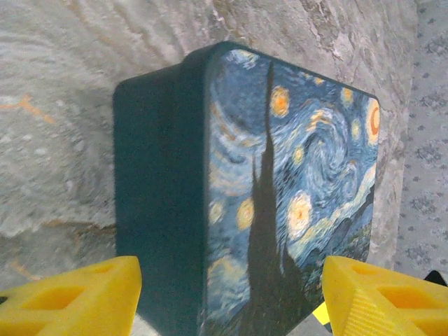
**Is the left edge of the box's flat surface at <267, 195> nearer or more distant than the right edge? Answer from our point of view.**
Nearer.

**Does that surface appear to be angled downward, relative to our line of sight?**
Yes.

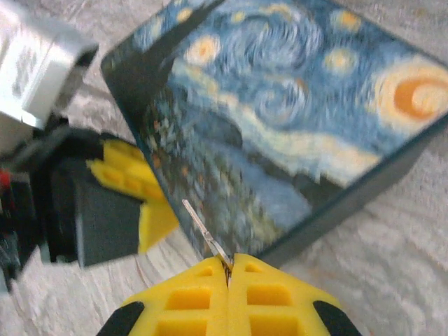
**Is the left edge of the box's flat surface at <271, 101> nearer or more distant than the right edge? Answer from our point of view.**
More distant.

